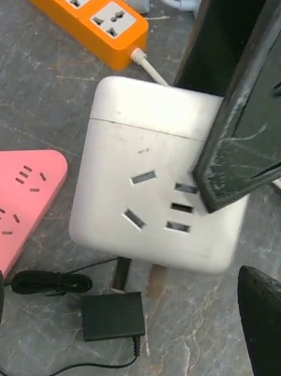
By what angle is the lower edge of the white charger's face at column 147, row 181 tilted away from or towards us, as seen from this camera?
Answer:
Away by 2 degrees.
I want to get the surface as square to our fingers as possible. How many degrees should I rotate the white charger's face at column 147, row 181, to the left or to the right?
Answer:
Turn it right by 7 degrees.
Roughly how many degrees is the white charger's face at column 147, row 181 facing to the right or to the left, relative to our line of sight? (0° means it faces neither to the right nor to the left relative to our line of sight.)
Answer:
Left by 2 degrees.
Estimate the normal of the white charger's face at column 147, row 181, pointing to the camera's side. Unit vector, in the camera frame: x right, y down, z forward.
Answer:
(-0.05, 0.04, -1.00)
